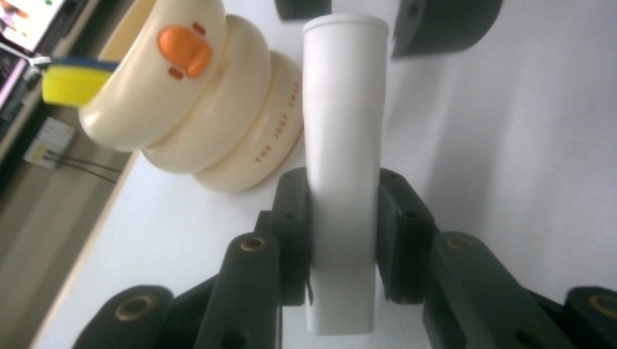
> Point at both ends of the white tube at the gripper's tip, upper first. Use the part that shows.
(343,14) and (345,335)
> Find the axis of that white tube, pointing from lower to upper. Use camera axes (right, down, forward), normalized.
x=-0.02, y=-0.99, z=-0.11
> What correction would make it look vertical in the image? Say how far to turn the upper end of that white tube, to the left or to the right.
0°
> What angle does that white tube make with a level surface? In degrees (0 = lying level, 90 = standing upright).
28°
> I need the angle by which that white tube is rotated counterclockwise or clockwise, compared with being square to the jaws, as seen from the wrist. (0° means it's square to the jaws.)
1° CCW
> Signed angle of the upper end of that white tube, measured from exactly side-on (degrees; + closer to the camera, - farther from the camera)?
8
